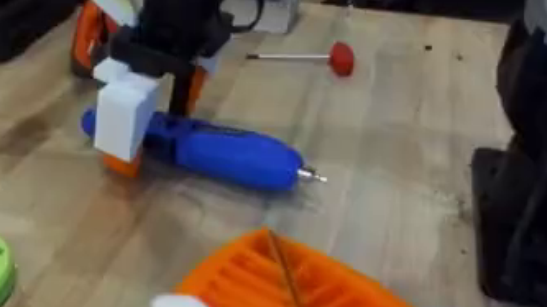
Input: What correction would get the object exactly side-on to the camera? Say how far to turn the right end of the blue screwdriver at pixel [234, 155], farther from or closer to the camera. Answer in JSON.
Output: {"turn": "farther", "degrees": 15}
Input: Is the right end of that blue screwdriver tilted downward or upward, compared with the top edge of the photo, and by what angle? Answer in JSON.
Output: {"direction": "down", "degrees": 16}
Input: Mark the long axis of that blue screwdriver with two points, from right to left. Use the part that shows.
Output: [325, 181] and [146, 131]
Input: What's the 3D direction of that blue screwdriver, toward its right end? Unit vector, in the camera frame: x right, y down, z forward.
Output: x=0.94, y=0.28, z=-0.20
